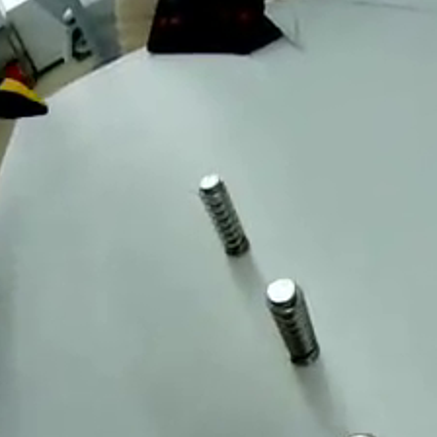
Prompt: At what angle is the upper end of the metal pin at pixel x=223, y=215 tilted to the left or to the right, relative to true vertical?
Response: to the left by 2°

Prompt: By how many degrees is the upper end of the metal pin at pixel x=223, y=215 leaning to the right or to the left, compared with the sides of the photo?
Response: to the left by 25°

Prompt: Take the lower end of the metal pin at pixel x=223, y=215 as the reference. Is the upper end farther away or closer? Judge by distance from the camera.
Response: closer

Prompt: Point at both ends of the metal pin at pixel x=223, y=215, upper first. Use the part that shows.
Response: x=205, y=176 and x=241, y=254

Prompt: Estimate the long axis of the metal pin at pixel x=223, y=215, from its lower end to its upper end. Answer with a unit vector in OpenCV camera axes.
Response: x=-0.34, y=-0.69, z=-0.64

